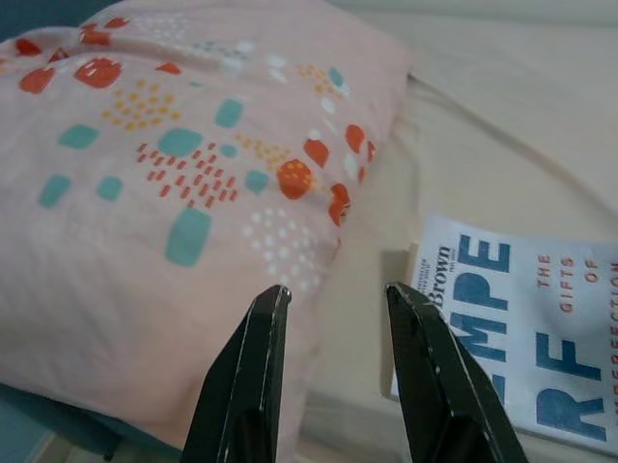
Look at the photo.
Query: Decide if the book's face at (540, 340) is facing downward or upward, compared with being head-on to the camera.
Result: Up
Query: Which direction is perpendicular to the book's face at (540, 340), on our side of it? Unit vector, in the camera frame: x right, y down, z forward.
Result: [-0.07, -0.43, -0.90]
